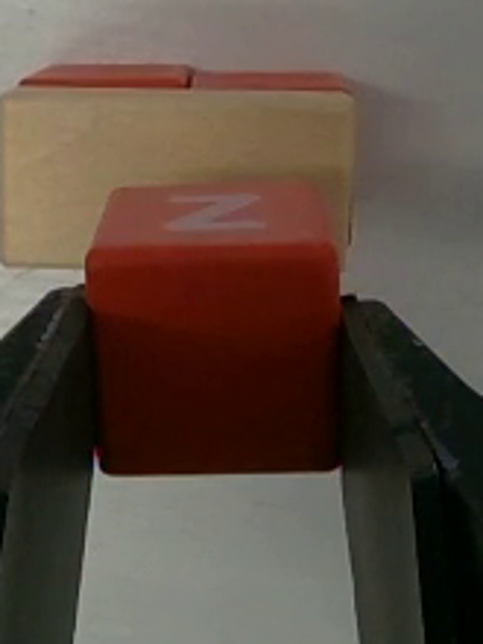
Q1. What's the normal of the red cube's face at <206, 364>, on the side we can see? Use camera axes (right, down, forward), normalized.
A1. (0.00, 0.34, -0.94)

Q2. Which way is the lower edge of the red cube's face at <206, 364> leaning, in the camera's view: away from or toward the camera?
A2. away from the camera

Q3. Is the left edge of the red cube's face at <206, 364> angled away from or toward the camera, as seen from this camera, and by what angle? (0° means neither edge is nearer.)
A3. 2 degrees away from the camera

